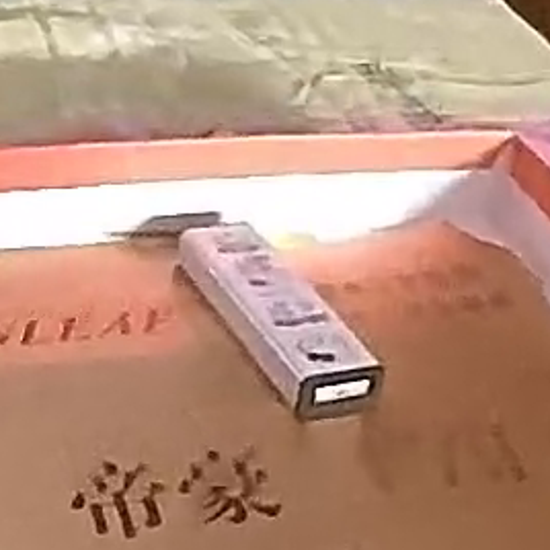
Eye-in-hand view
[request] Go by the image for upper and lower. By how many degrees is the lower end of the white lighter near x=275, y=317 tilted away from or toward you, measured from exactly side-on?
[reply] toward by 43 degrees
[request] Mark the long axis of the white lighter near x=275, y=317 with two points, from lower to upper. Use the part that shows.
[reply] x=358, y=412 and x=190, y=224
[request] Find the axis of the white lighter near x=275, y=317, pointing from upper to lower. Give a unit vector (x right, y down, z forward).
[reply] (0.49, 0.52, -0.70)
